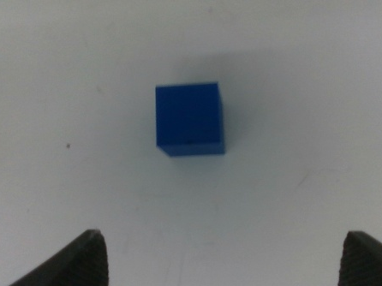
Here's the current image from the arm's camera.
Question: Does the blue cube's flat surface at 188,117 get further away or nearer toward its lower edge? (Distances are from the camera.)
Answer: Nearer

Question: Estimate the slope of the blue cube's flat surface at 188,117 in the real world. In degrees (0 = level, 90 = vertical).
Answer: 1°

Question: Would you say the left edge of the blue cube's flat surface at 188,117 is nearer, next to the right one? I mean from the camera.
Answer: No

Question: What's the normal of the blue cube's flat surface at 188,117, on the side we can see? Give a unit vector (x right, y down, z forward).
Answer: (-0.15, -0.24, -0.96)

